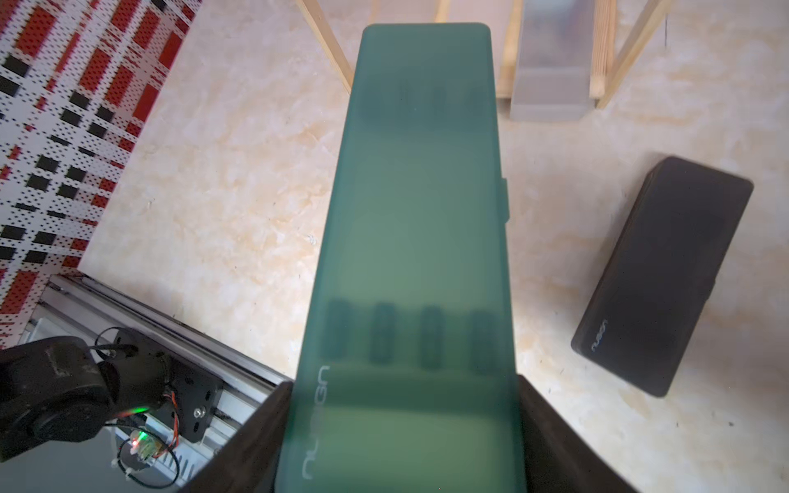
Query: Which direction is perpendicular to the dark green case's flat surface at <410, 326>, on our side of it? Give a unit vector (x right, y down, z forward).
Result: [-0.05, -0.40, -0.91]
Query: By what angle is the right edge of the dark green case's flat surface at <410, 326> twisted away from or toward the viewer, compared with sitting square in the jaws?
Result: 3 degrees toward the viewer
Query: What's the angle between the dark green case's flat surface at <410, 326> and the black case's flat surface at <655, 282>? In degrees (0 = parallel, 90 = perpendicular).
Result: 14 degrees
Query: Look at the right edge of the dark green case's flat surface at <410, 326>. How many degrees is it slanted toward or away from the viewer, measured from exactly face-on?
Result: 0 degrees
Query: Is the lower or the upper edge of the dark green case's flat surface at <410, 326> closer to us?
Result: the lower edge
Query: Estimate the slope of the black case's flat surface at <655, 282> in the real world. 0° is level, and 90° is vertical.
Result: 1 degree
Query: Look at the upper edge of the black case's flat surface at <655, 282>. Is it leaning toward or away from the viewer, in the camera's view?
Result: away from the viewer
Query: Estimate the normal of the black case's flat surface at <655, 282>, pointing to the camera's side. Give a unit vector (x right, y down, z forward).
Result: [-0.25, -0.26, -0.93]
